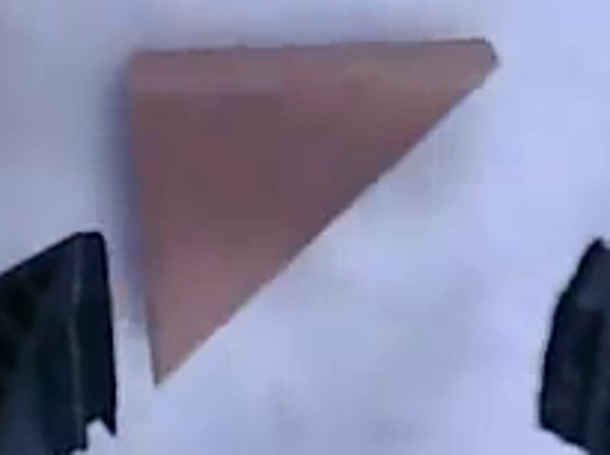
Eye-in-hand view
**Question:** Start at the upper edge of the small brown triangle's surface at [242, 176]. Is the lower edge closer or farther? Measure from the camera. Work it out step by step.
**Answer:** Normal (right, down, forward): [0.00, 0.52, -0.86]
Result: Farther.

